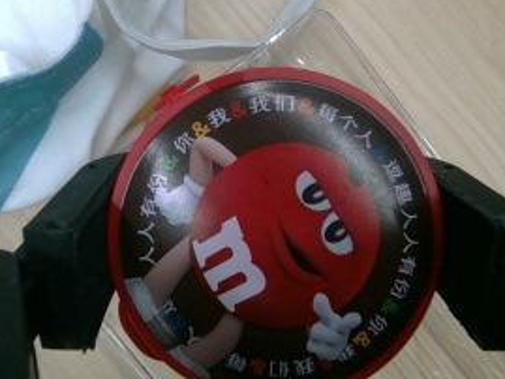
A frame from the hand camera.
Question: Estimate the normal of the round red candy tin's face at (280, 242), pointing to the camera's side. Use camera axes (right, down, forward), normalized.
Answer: (0.05, 0.13, -0.99)

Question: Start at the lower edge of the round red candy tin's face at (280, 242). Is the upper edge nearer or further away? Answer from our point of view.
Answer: nearer

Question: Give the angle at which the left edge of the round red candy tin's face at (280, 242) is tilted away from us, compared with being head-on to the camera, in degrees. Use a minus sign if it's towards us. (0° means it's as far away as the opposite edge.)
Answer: -7

